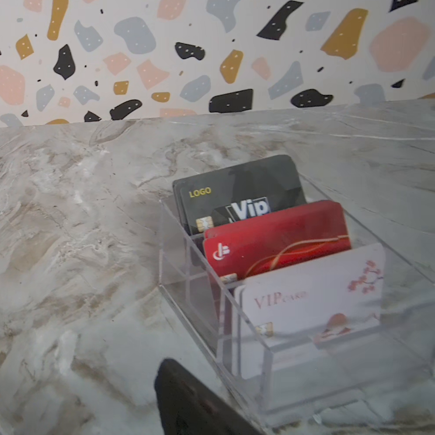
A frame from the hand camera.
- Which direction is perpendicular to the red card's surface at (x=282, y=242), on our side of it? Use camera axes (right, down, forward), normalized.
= (0.60, -0.15, -0.78)
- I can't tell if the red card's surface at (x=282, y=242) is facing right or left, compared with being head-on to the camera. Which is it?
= right
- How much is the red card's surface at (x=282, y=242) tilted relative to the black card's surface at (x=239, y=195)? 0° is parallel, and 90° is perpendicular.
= 1°
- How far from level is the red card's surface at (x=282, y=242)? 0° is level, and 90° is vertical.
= 43°
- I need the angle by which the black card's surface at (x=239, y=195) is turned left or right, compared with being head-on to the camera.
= right by 41°
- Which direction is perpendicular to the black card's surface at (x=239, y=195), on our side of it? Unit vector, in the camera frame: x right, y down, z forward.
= (0.61, -0.13, -0.78)
